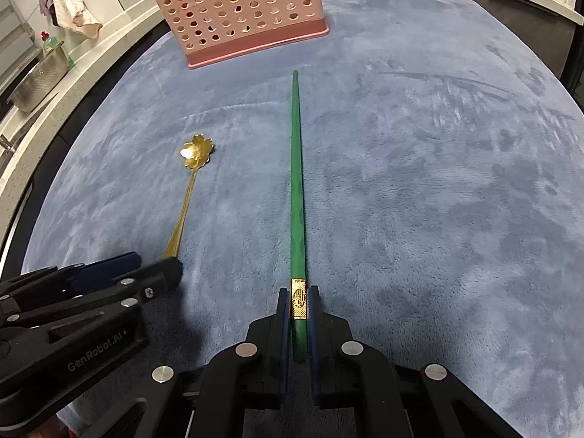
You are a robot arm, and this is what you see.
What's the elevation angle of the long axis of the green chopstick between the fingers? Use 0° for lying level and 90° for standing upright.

2°

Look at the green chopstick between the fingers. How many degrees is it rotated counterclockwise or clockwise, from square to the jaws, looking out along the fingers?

Counterclockwise by 2°

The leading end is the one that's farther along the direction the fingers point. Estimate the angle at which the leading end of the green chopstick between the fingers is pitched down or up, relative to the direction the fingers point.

Up by 47°

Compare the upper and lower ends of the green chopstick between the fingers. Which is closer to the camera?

The lower end

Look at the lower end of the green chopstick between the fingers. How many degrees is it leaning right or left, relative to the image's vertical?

Right by 1°

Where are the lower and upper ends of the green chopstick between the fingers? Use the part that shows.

(300, 362) and (295, 70)

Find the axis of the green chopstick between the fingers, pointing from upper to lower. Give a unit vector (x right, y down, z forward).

(0.01, 0.86, -0.52)

